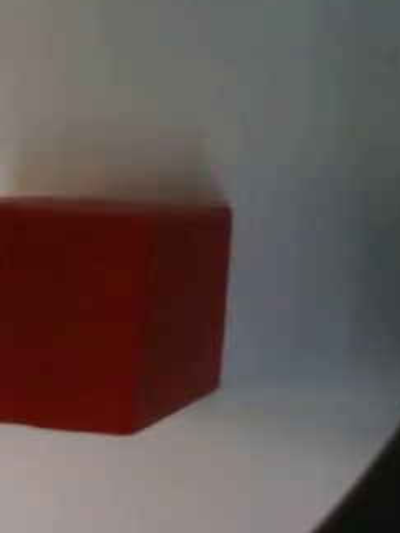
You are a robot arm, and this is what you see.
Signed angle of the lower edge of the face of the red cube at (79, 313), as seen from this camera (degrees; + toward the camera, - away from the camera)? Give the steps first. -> Normal (right, down, forward): (-0.38, 0.05, -0.92)
Result: -6
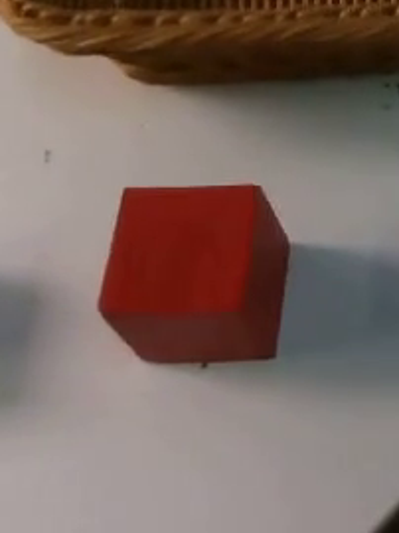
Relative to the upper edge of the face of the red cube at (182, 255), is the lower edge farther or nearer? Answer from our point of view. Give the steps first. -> Normal (right, down, forward): (-0.28, -0.43, -0.86)
Result: Nearer.
